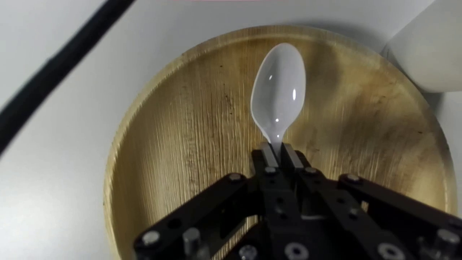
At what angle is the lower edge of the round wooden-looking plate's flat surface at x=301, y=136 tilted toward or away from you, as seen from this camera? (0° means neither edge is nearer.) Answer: away by 4°
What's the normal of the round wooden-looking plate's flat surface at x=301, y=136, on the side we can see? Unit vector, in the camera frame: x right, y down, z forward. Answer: x=-0.05, y=0.04, z=-1.00
